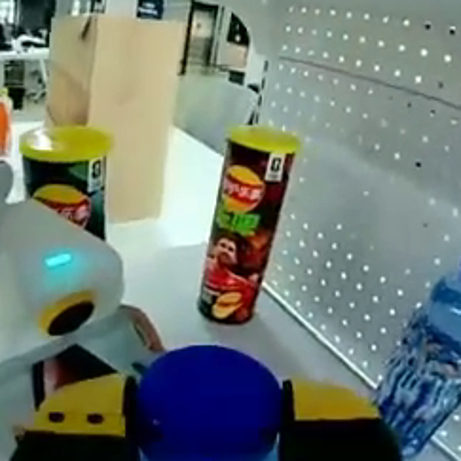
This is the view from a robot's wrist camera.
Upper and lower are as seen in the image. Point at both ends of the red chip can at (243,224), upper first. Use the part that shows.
(264,126) and (221,322)
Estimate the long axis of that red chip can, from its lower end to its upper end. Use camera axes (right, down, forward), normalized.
[0.18, -0.88, -0.44]
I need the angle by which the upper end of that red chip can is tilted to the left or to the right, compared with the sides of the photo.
12° right
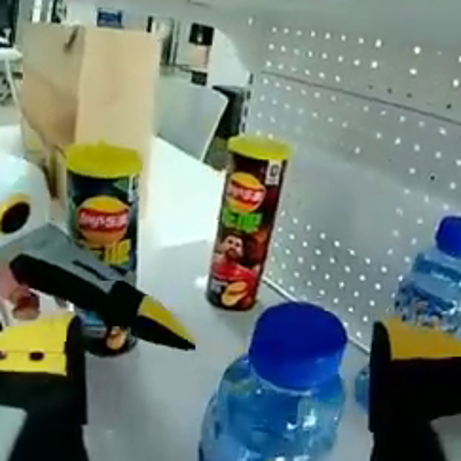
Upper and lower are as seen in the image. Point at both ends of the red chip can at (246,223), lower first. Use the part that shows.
(227,310) and (264,136)
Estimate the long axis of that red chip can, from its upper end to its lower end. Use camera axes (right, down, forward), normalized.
[-0.17, 0.88, 0.44]
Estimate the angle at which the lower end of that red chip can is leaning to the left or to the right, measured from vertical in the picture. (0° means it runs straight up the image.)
12° left
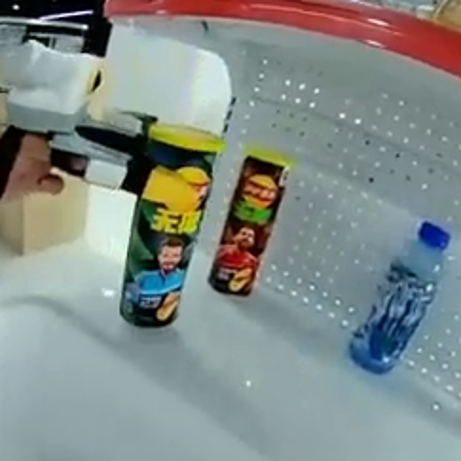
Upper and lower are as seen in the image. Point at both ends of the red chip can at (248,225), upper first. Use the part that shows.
(267,157) and (229,294)
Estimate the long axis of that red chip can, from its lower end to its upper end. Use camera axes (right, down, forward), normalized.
[0.23, -0.92, -0.32]
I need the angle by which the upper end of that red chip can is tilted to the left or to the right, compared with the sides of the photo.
15° right
